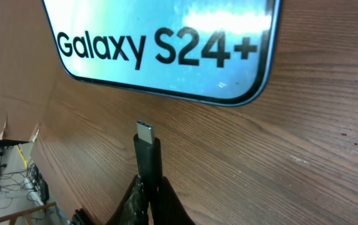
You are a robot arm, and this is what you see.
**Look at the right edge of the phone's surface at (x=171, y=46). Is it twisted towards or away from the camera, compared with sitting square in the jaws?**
towards the camera

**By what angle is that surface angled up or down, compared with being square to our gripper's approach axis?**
4 deg down

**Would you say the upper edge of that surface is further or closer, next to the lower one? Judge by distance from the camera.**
closer

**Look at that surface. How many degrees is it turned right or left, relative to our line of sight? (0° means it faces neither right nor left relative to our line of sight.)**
30 deg left

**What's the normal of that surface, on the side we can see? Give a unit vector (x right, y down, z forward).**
[-0.46, 0.41, -0.79]

